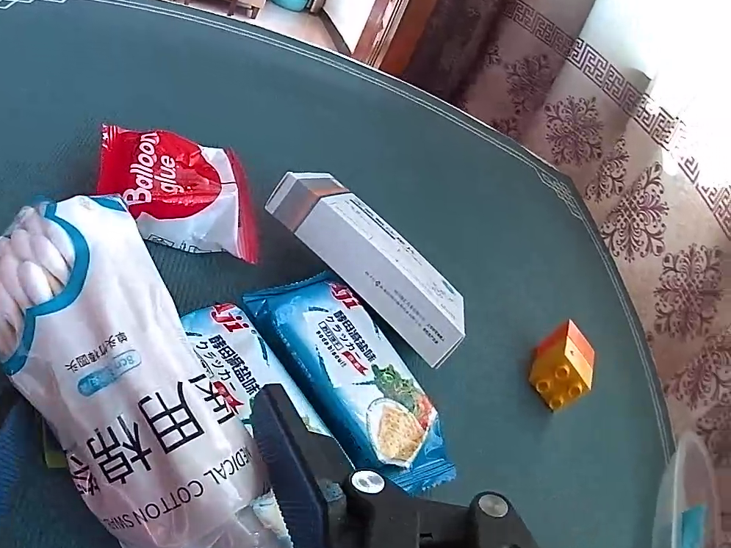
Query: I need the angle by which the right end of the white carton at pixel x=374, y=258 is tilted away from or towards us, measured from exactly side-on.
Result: 0°
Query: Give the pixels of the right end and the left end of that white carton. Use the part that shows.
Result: x=458, y=346 and x=283, y=176
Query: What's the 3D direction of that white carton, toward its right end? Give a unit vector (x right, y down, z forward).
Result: [0.73, 0.68, 0.01]
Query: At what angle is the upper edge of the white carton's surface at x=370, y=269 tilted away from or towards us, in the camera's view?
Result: towards us by 6°
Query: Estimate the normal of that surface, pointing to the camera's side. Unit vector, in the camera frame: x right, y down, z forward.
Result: [-0.11, 0.12, -0.99]
